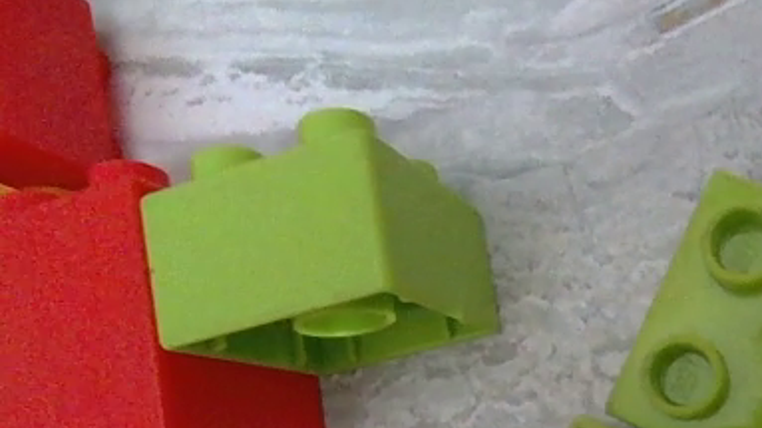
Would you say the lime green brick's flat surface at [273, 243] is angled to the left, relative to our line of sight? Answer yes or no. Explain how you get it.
Normal (right, down, forward): (-0.52, -0.25, -0.82)
Result: yes
